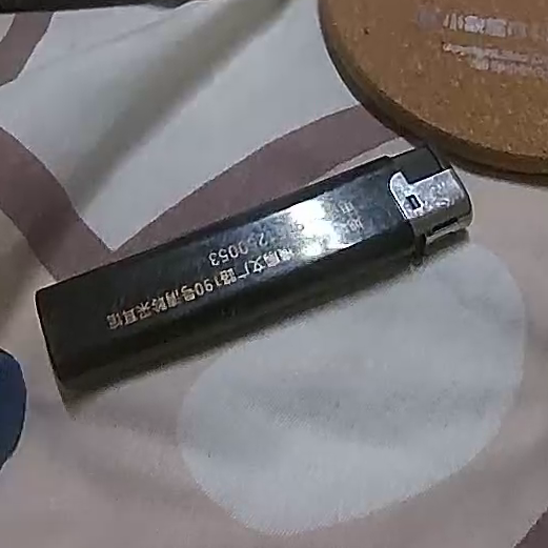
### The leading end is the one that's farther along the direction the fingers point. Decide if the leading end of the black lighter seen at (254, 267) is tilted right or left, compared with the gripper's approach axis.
Right

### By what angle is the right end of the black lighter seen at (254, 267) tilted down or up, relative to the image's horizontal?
Up by 22 degrees

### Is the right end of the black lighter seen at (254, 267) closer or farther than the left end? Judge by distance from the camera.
Farther

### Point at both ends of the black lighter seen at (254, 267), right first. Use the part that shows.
(460, 178) and (46, 349)

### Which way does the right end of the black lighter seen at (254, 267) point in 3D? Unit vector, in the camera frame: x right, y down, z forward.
[0.91, -0.39, 0.16]

